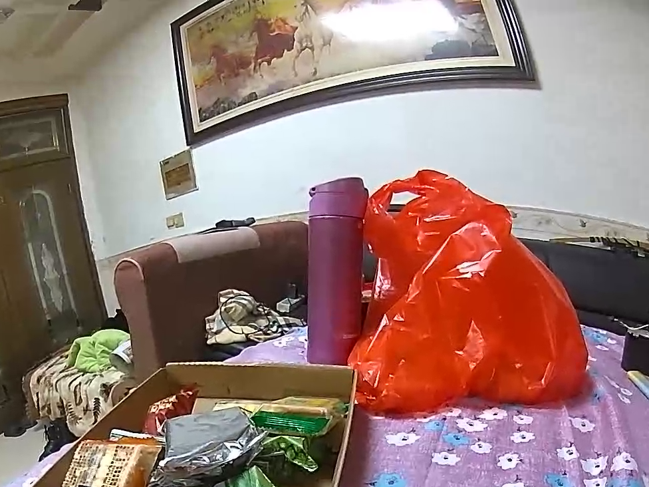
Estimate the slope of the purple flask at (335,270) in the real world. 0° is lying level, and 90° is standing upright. 82 degrees
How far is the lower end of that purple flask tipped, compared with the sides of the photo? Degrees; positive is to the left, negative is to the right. 1
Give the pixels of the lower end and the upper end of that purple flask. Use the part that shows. (333,364) and (335,176)
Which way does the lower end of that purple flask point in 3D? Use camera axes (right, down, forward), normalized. x=-0.01, y=1.00, z=-0.04
